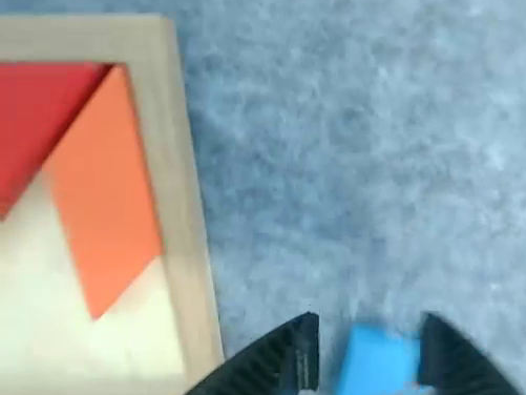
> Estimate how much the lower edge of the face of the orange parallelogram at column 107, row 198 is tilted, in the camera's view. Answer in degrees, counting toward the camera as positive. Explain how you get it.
Normal (right, down, forward): x=-0.15, y=0.36, z=-0.92
Result: -24
